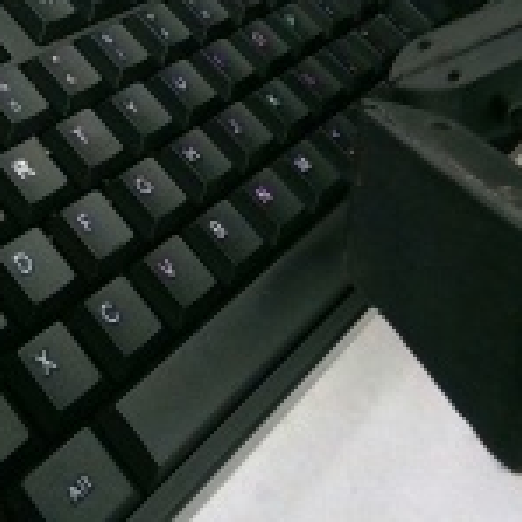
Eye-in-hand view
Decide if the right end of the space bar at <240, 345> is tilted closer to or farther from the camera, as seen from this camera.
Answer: farther
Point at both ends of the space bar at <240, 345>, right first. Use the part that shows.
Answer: <359, 231> and <119, 460>
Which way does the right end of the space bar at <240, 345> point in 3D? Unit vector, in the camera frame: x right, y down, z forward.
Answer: (0.56, -0.49, 0.66)
